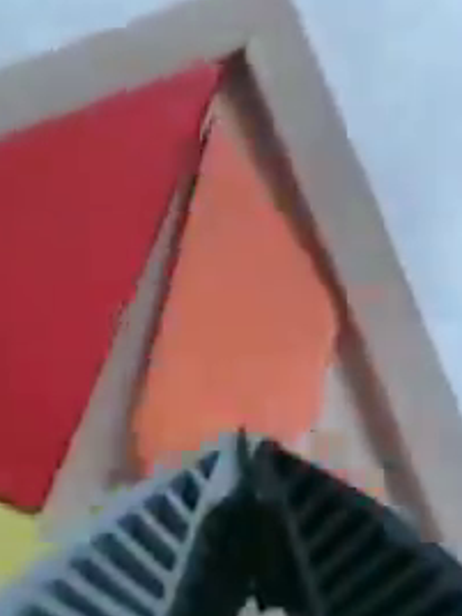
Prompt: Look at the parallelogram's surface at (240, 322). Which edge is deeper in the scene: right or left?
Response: right

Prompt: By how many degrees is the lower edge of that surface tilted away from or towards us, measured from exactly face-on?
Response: 1 deg towards

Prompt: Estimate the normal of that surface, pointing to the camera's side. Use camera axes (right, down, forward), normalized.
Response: [0.14, -0.03, -0.99]

